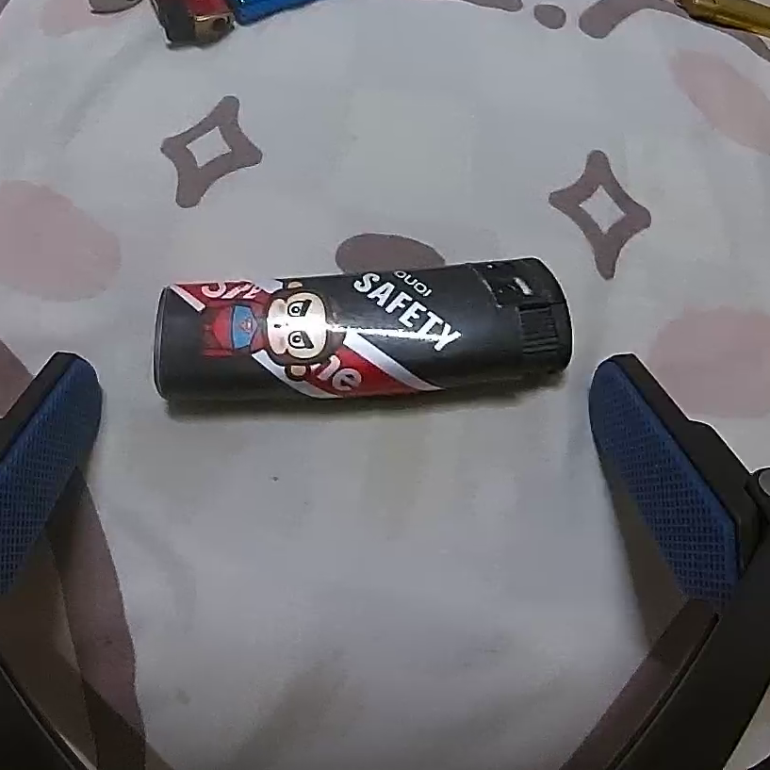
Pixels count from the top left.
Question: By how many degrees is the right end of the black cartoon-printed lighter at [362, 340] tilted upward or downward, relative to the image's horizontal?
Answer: 6 deg up

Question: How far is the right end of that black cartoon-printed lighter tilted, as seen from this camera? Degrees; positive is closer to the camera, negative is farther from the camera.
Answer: -2

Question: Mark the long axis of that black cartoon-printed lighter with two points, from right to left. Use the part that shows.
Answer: [570, 312] and [152, 354]

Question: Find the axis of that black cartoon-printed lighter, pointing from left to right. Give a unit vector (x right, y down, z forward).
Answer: (0.99, -0.11, 0.07)

